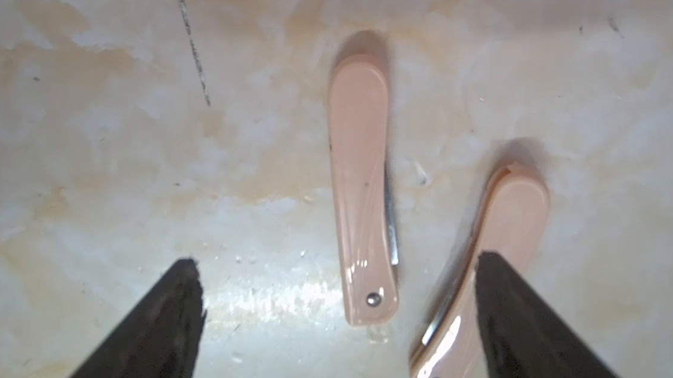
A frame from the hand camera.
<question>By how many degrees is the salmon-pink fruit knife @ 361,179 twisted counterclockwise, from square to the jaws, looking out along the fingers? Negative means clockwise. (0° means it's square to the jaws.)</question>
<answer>5</answer>
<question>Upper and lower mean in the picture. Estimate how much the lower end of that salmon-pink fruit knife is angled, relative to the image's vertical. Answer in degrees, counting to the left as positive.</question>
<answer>-4</answer>
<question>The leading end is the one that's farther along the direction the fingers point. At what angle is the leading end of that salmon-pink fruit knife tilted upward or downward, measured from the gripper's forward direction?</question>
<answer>74° up</answer>
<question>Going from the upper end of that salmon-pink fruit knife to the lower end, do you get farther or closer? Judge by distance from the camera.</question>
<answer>Farther</answer>
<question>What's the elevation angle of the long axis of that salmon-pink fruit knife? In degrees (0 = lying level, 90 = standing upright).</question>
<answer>3°</answer>
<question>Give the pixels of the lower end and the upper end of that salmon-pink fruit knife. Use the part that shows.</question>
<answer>371,325 and 352,54</answer>
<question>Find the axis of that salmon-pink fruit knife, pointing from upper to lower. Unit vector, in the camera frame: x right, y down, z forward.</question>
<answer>[0.08, 0.89, 0.44]</answer>
